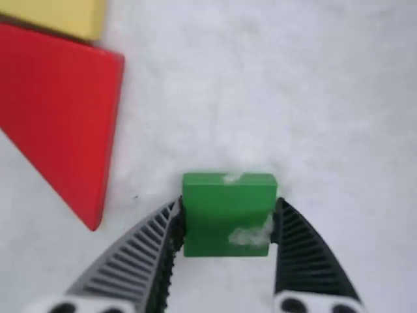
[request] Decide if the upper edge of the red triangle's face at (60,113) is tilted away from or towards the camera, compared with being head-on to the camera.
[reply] towards
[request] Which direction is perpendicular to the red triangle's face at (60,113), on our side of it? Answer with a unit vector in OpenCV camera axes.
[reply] x=-0.01, y=0.40, z=-0.92
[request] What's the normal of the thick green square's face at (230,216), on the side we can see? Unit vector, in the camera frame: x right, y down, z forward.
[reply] x=-0.03, y=0.42, z=-0.90
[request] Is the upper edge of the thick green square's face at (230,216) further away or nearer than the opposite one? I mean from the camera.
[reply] nearer
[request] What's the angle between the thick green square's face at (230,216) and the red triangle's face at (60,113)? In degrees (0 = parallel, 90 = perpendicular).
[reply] 2 degrees
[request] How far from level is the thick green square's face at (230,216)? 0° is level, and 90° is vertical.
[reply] 2 degrees
